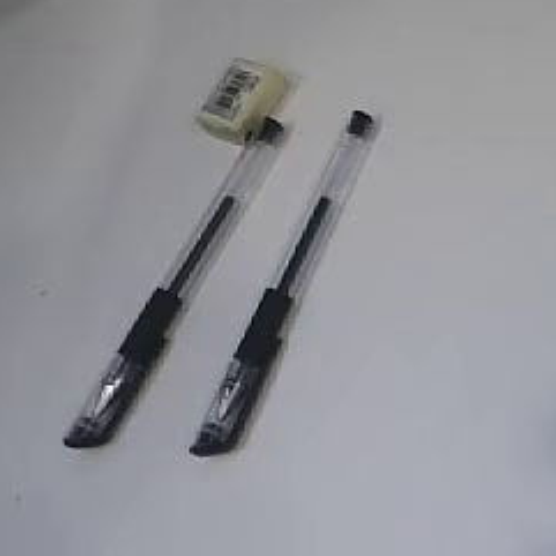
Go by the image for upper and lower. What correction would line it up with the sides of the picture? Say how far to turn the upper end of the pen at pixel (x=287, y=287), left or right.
Turn it 25 degrees left.
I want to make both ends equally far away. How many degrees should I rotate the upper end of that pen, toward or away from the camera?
Turn it 22 degrees toward the camera.
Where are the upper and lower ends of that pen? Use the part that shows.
(x=367, y=114) and (x=207, y=459)
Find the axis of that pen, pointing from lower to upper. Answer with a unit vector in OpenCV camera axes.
[0.39, -0.84, 0.36]
